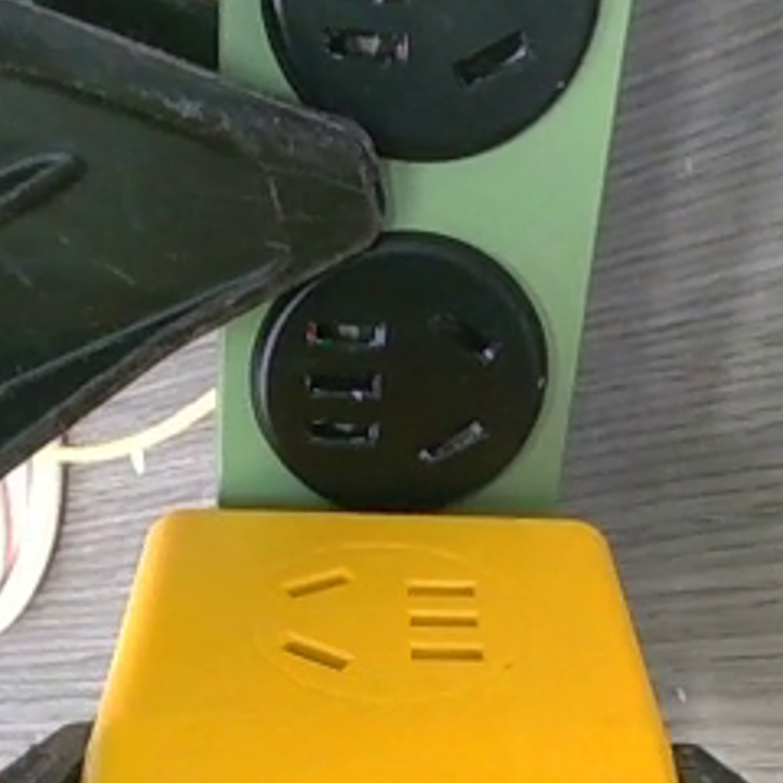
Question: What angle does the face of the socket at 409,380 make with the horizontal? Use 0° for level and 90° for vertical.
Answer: 41 deg.

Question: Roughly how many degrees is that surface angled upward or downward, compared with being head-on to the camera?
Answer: Downward by 20 deg.

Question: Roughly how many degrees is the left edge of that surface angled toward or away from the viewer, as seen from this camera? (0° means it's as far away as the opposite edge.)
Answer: Toward the viewer by 2 deg.

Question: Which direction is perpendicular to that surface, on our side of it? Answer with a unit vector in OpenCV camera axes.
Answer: (0.03, 0.35, -0.94)

